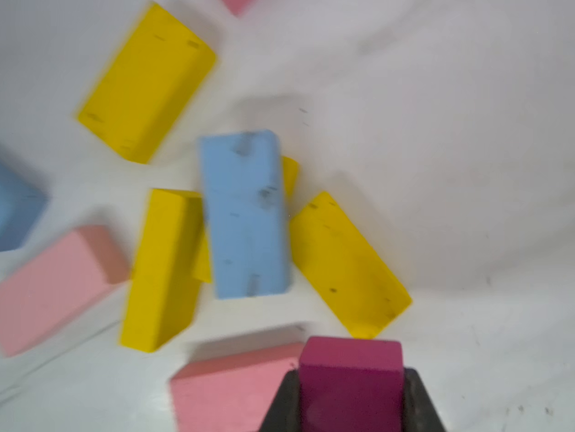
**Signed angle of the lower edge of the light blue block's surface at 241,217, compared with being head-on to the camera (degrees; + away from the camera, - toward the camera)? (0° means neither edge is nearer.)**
2

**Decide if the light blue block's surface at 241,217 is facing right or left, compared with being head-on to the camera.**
Left.

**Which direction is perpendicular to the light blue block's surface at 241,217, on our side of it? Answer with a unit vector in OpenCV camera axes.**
[-0.22, 0.03, -0.98]

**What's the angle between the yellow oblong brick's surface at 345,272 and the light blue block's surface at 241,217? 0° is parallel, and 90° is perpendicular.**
1°.

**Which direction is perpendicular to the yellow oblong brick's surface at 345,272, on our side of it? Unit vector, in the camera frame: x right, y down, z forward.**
[-0.23, 0.03, -0.97]

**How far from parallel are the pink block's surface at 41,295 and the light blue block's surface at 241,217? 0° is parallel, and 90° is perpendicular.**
1°.

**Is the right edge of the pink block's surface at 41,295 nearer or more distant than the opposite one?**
Nearer.

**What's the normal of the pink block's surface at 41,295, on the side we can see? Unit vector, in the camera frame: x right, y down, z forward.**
[-0.21, 0.03, -0.98]

